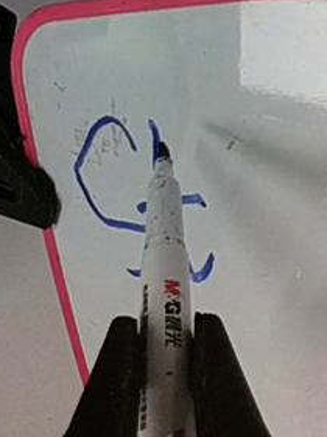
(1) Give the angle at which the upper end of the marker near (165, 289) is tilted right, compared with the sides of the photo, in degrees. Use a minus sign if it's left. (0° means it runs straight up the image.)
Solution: 0
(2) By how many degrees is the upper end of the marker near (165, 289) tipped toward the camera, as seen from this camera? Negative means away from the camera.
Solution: -43
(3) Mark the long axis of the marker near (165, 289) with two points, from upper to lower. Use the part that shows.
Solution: (165, 142) and (165, 436)
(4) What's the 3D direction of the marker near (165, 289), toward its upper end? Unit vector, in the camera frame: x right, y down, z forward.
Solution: x=0.00, y=-0.69, z=0.73
